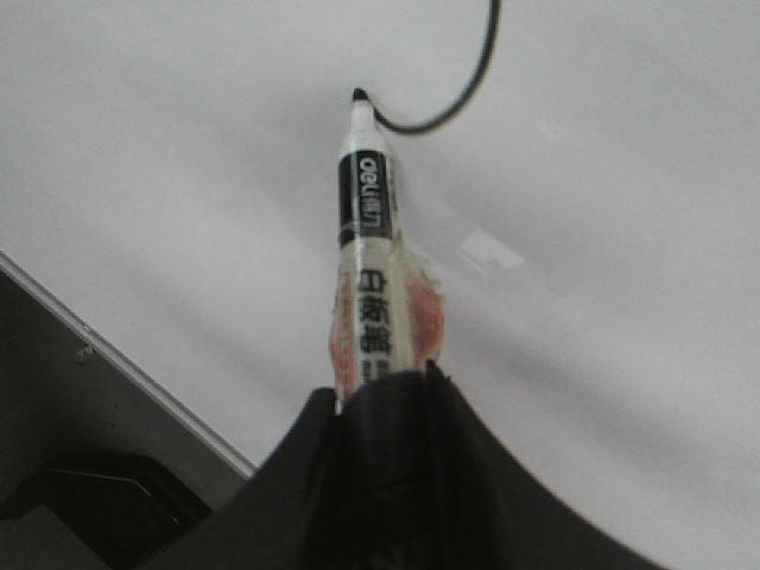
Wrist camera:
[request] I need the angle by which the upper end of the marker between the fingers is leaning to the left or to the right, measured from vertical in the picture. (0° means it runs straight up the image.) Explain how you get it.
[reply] Ends: upper column 363, row 89; lower column 375, row 399
Result: left by 2°
